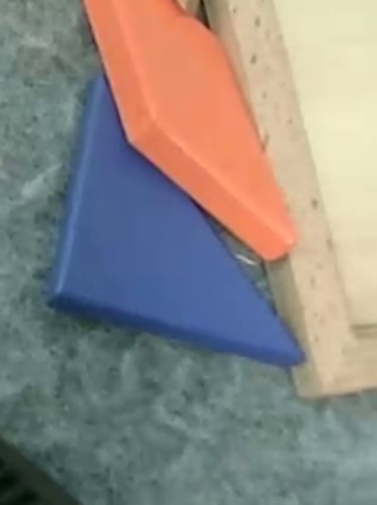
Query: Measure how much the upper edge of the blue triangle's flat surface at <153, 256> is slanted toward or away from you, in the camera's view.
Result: 15° away.
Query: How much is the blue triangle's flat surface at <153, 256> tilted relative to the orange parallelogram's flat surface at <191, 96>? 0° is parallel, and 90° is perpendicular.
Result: 20°.
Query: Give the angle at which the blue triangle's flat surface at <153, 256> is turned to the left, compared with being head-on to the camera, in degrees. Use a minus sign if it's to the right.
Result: -27
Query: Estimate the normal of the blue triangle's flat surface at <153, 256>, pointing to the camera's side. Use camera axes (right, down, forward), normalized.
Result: x=0.48, y=-0.24, z=-0.84
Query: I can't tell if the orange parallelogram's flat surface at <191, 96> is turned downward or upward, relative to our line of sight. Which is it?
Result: Up.
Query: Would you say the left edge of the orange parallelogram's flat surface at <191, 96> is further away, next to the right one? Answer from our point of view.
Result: No.
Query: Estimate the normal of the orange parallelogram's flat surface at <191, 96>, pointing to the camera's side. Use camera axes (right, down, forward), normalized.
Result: x=0.68, y=-0.41, z=-0.61
